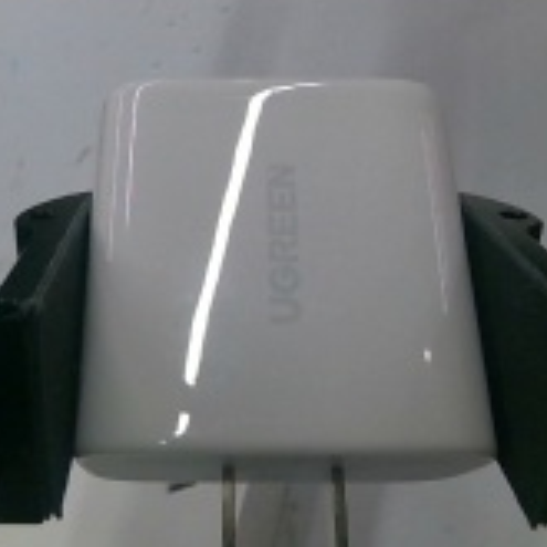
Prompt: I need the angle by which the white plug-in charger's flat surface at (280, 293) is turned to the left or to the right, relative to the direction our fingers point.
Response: to the left by 3 deg

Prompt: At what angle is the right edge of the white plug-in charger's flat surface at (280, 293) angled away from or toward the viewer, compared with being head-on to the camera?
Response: away from the viewer by 3 deg

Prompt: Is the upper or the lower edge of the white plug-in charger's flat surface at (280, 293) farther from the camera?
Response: the upper edge

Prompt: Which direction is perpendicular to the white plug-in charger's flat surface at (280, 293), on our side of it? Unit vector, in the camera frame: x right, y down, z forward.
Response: [0.05, -0.32, -0.95]

